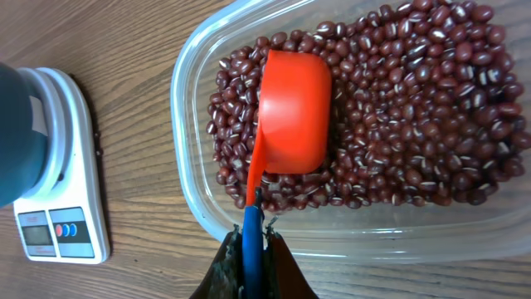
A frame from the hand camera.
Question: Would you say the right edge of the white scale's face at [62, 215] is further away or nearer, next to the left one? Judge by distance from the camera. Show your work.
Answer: Normal (right, down, forward): x=-0.42, y=0.10, z=-0.90
Result: Nearer.

